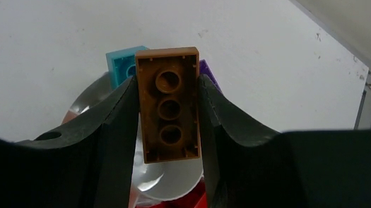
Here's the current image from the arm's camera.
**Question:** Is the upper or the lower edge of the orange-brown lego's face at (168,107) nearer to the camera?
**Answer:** the upper edge

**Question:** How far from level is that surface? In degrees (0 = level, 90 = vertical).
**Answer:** 36 degrees

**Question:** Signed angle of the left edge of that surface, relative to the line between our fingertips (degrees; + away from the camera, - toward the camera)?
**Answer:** -9

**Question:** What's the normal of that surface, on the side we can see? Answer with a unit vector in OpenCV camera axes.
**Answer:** (0.16, 0.35, -0.92)

